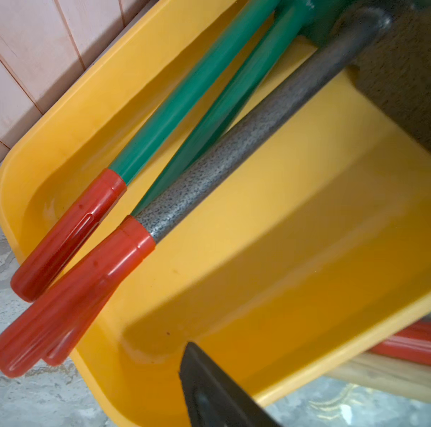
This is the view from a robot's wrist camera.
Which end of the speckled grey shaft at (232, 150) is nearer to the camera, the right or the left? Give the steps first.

Ends: right (383, 10); left (146, 230)
Axis, left to right (right, down, forward): x=0.61, y=-0.63, z=0.48
Result: Left

